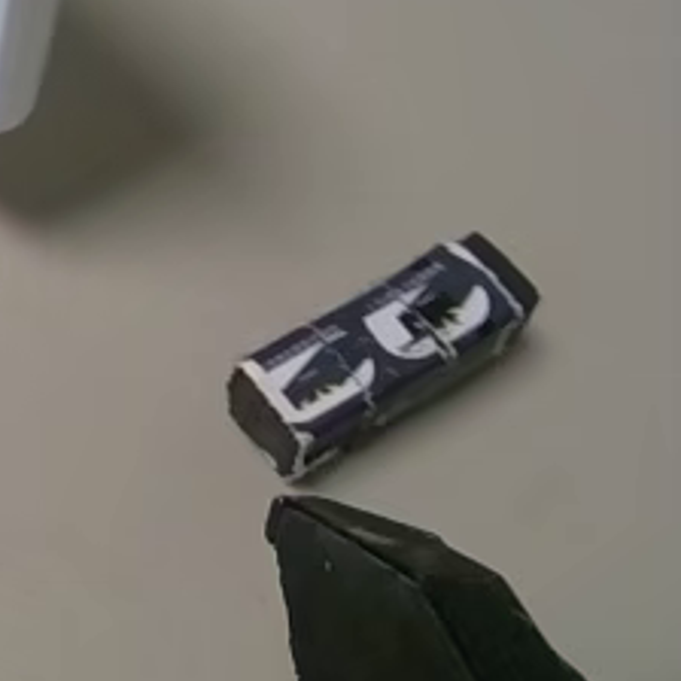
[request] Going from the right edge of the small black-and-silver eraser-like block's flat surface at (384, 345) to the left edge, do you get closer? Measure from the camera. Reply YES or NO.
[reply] YES
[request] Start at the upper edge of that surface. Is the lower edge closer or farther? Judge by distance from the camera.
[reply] Closer
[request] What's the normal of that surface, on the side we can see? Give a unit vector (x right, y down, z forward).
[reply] x=0.22, y=-0.45, z=-0.86
